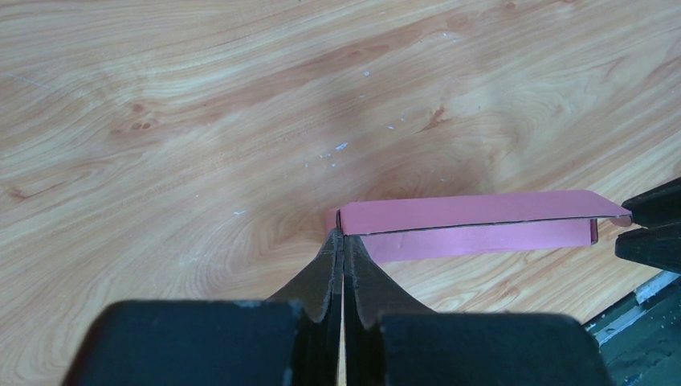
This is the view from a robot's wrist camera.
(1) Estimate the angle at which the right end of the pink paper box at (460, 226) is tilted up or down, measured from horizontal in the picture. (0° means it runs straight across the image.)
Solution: Up by 2°.
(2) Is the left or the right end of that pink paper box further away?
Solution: The right end.
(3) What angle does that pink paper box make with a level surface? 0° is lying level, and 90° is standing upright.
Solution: 3°.
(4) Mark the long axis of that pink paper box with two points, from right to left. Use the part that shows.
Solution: (630, 219) and (326, 231)
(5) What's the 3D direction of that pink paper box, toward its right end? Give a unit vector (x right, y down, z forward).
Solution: (0.99, -0.02, 0.17)
